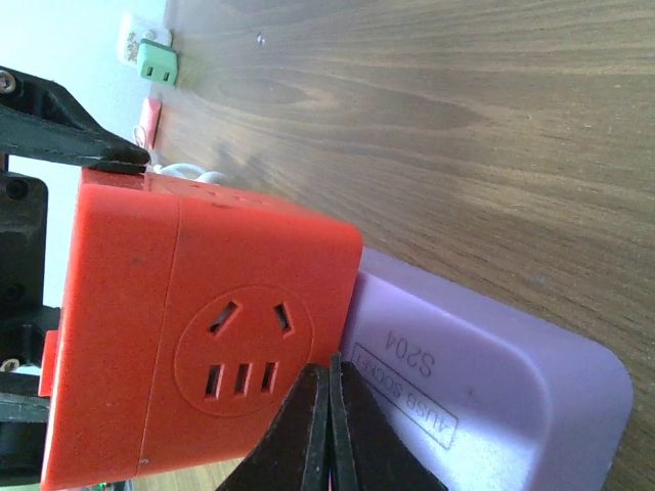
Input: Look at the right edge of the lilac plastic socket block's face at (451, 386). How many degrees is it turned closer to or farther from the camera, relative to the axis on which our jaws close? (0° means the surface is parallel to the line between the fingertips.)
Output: closer to the camera by 51 deg
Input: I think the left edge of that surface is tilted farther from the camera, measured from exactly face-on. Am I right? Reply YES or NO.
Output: YES
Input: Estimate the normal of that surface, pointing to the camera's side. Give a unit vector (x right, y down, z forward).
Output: x=-0.78, y=-0.17, z=-0.60
